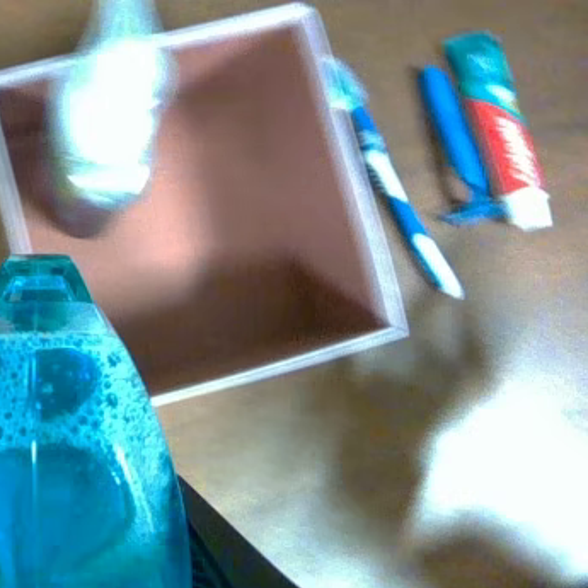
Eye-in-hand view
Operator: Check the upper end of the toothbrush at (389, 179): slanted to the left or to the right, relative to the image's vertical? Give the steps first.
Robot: Ends: upper (329, 58); lower (449, 302)
Result: To the left.
